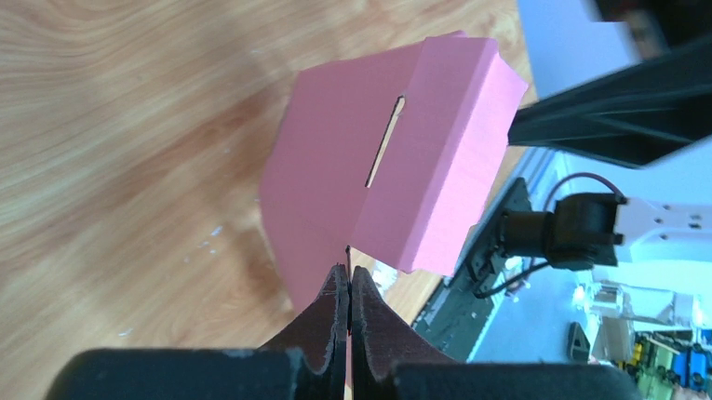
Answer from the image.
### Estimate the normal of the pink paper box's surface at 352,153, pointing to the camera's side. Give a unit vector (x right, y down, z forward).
[-0.82, -0.29, -0.50]

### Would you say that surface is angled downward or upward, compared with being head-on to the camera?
Up.

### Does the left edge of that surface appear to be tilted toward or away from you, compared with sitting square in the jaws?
Away.

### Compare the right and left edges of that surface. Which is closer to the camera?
Right.

